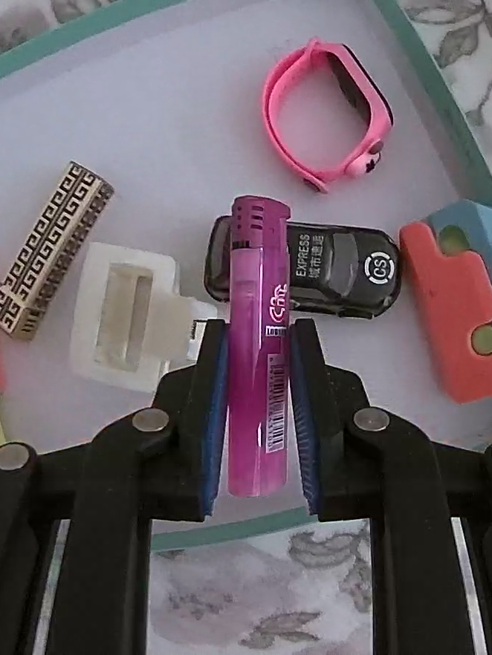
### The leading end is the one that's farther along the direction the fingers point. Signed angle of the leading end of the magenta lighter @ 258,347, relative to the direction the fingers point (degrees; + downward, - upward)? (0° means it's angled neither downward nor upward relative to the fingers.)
-64

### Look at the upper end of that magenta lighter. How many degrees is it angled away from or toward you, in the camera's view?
toward me by 6°

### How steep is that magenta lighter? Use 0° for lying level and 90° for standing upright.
6°

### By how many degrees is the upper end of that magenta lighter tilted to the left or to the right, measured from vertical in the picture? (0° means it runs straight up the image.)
0°

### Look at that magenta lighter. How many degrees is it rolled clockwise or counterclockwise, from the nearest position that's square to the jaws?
0°

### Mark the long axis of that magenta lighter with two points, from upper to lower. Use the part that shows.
258,196 and 257,496

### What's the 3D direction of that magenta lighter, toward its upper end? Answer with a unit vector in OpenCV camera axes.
x=0.01, y=-1.00, z=-0.05

